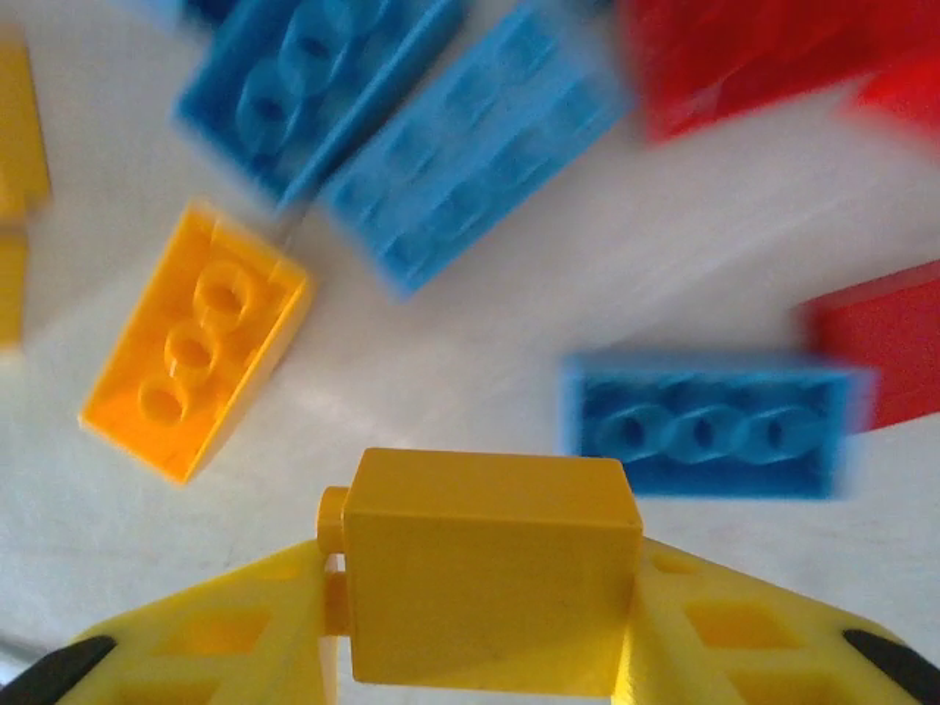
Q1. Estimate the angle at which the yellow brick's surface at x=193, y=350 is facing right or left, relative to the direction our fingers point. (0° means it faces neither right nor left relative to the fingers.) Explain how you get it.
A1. Normal (right, down, forward): (-0.01, 0.26, -0.97)
Fingers: (-0.01, -0.44, 0.90)
Result: left by 1°

